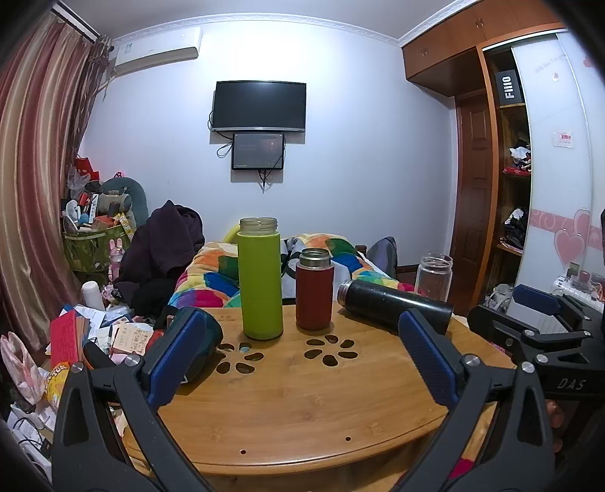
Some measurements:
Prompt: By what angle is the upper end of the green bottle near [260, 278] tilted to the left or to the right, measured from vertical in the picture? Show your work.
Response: Ends: upper [260, 217]; lower [263, 339]
Result: to the left by 1 degree

